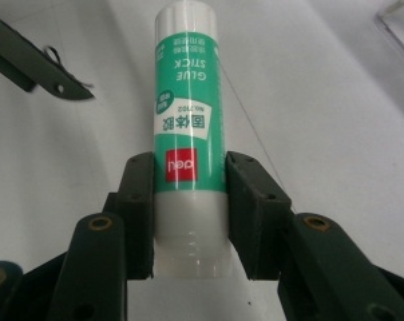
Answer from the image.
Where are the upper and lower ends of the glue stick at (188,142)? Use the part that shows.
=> (184,1) and (192,277)
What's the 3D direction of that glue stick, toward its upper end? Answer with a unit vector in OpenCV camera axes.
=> x=-0.03, y=-0.98, z=0.17
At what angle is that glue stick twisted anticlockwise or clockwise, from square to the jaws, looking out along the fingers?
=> Anticlockwise by 1 degree.
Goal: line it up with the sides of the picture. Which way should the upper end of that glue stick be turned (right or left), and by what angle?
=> Turn it right by 2 degrees.
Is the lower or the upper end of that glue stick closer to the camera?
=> Lower.
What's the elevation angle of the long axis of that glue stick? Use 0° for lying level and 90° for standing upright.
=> 10 degrees.
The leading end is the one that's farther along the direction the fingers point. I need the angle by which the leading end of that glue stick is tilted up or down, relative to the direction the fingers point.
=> Up by 62 degrees.
